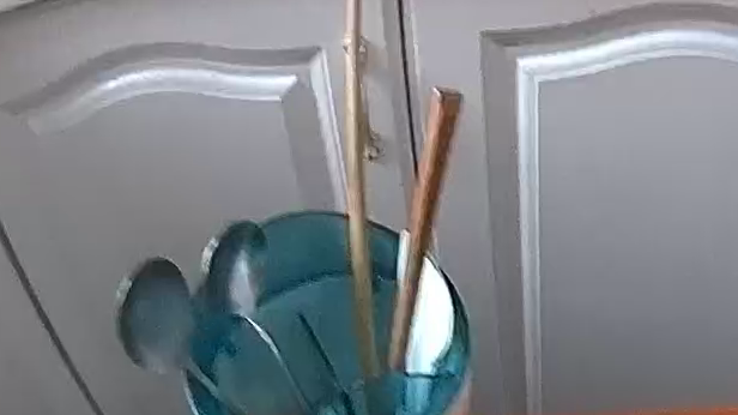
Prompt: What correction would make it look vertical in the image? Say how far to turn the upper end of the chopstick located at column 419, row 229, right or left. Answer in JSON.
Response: {"turn": "left", "degrees": 11}

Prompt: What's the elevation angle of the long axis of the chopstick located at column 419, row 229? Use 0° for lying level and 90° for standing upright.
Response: 69°

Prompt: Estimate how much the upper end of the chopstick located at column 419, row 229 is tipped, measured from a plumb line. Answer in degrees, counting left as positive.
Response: -18

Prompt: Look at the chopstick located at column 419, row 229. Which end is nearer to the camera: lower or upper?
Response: upper

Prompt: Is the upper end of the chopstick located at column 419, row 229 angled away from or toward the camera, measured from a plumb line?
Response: away

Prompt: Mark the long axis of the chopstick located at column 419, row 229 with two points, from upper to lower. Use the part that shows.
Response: column 450, row 90 and column 393, row 370

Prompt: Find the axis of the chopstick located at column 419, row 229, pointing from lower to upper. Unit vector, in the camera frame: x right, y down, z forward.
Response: x=0.15, y=-0.92, z=-0.37

